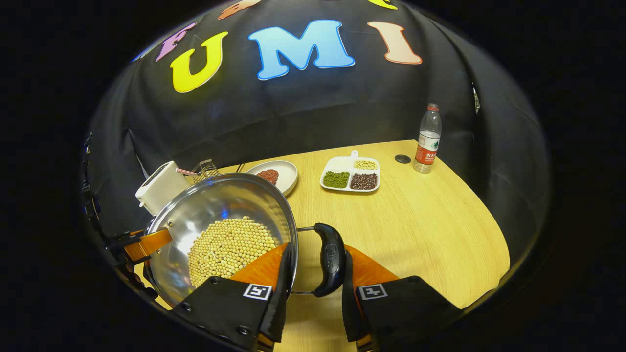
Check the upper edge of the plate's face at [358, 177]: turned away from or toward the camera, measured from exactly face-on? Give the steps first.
Normal (right, down, forward): [-0.21, -0.76, -0.61]
Result: away from the camera
